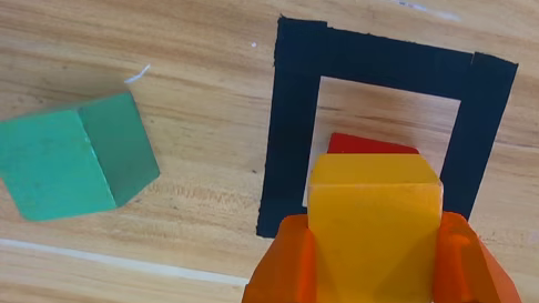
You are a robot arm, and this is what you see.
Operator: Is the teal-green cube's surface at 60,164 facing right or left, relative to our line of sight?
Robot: left
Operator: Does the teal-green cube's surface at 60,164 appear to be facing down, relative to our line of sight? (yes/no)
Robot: yes
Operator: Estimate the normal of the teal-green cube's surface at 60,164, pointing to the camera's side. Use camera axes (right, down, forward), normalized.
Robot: x=-0.18, y=0.29, z=-0.94
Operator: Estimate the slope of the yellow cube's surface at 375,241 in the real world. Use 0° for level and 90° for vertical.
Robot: 3°
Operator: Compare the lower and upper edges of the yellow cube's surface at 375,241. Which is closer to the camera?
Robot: upper
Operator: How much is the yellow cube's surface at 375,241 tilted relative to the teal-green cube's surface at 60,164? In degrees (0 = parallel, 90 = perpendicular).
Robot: 3°
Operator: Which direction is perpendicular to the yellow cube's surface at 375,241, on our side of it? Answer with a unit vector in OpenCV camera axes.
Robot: x=-0.18, y=0.24, z=-0.95
